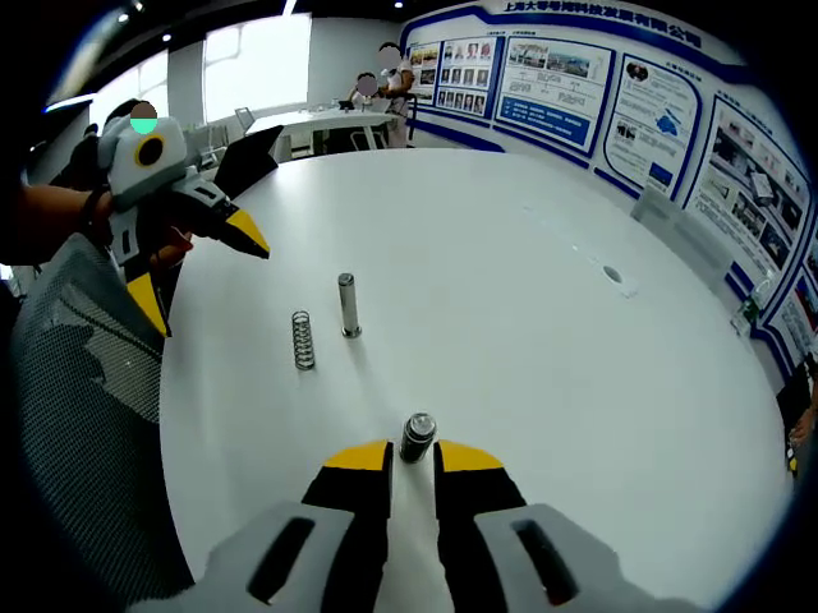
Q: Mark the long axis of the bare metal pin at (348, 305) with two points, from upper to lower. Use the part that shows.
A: (345, 273) and (352, 338)
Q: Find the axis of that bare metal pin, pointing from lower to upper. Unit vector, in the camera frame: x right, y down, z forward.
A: (0.09, -0.70, -0.71)
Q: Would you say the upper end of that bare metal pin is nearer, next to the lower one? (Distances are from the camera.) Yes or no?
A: Yes
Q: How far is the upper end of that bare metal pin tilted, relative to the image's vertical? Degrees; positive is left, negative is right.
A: 6
